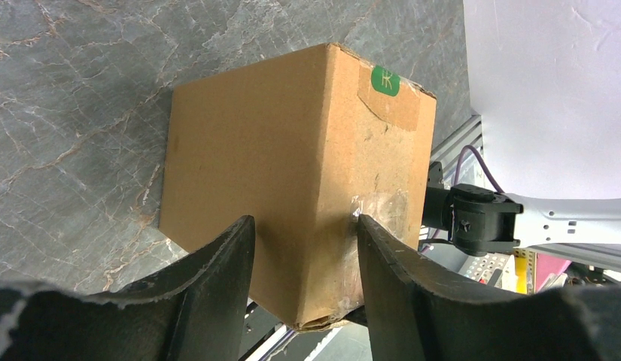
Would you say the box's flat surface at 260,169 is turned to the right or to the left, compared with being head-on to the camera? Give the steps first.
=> Normal (right, down, forward): (-0.74, -0.05, -0.67)
Result: Left
